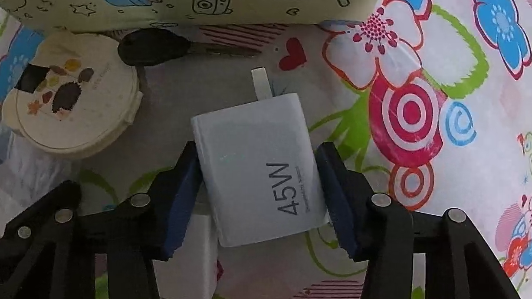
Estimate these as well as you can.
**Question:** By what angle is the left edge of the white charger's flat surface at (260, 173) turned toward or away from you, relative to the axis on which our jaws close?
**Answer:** Away by 2 degrees

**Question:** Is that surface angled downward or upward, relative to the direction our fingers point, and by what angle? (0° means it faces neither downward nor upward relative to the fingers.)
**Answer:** Up by 28 degrees

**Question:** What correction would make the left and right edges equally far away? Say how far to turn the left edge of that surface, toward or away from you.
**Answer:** Turn it toward me by 2 degrees

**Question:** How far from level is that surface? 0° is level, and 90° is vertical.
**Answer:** 2 degrees

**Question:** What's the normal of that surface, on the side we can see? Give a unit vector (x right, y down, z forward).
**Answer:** [-0.01, 0.02, -1.00]

